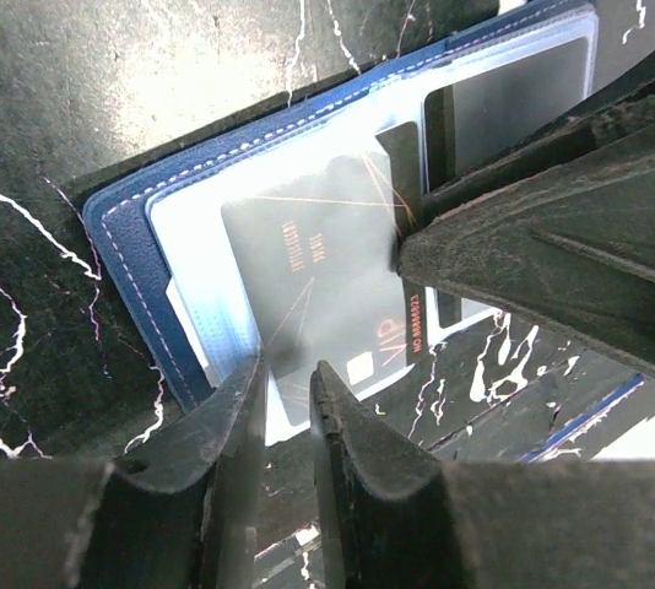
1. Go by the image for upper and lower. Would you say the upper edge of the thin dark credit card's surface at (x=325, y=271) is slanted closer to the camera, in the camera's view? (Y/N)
Y
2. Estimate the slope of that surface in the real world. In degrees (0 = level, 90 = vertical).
3°
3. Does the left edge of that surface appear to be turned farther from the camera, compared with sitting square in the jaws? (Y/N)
N
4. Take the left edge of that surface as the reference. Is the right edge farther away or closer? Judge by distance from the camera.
farther away
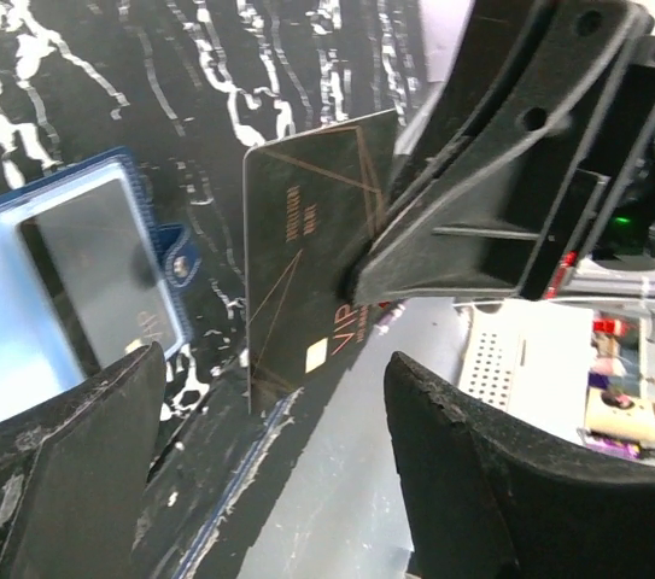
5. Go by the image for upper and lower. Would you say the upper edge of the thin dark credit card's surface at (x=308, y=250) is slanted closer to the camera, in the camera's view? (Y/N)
Y
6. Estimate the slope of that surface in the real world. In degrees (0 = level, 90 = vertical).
26°
